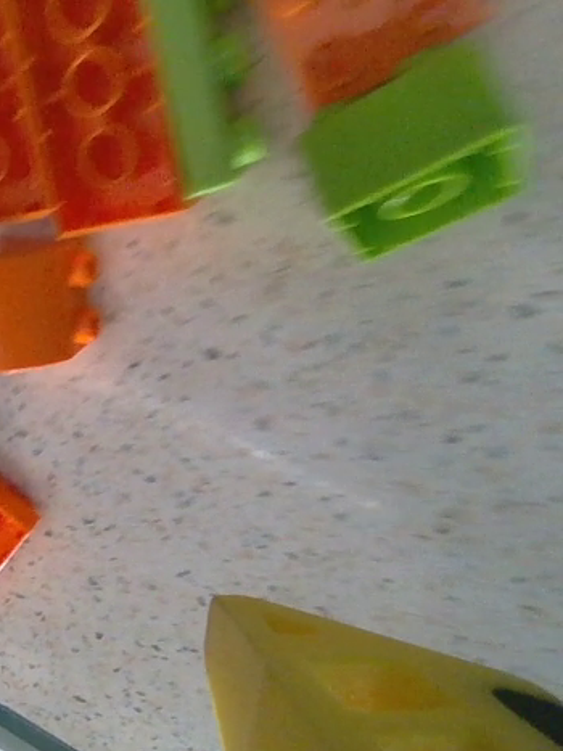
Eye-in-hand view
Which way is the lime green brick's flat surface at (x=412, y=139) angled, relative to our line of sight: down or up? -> up
